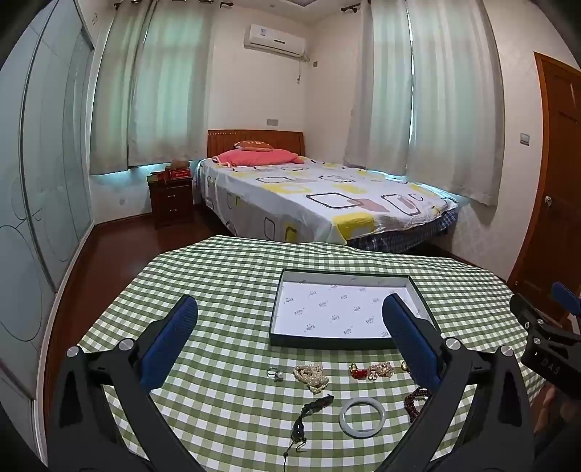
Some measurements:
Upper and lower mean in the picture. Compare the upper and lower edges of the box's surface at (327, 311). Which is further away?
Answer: upper
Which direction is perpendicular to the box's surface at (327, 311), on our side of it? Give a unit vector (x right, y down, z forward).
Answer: [0.05, -0.91, -0.42]
